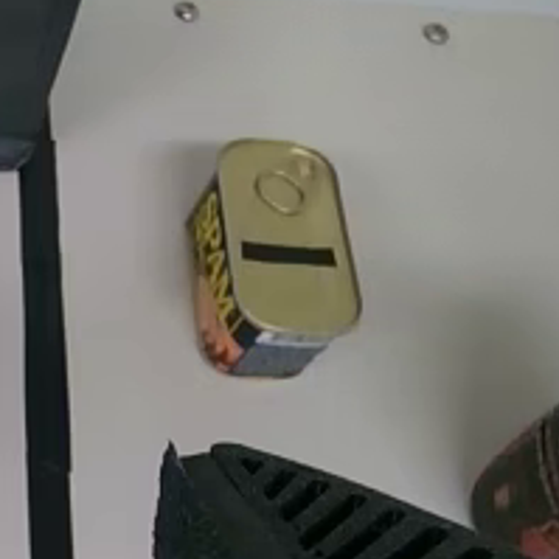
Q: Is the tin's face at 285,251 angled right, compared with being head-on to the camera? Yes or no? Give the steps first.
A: Normal (right, down, forward): (0.36, -0.55, -0.76)
Result: yes
